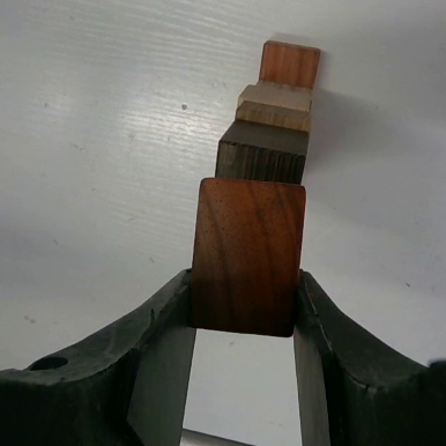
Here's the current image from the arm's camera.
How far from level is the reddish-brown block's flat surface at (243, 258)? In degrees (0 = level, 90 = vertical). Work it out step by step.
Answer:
Normal (right, down, forward): (-0.15, 0.13, -0.98)
Up: (-0.20, 0.44, -0.88)
Result: 19 deg.
